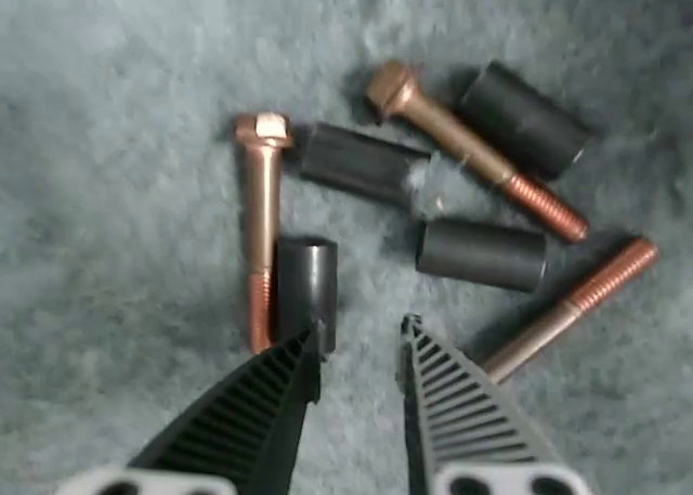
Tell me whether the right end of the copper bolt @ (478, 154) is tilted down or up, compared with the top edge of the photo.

down

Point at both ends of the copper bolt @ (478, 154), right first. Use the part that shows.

(586, 236) and (374, 75)

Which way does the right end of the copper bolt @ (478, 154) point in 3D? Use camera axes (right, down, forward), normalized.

x=0.80, y=0.59, z=0.03

